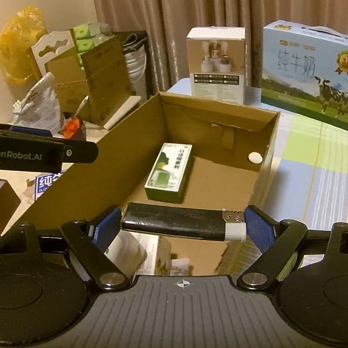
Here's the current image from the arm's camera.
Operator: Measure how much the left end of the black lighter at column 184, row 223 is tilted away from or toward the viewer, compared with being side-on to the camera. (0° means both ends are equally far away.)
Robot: Away by 1°.
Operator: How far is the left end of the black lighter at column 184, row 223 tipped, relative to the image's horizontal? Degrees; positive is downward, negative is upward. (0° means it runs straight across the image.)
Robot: -5
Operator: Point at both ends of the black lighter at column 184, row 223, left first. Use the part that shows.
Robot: column 122, row 216 and column 247, row 227
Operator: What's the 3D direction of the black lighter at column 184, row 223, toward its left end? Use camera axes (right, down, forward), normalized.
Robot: x=-0.99, y=-0.08, z=0.08
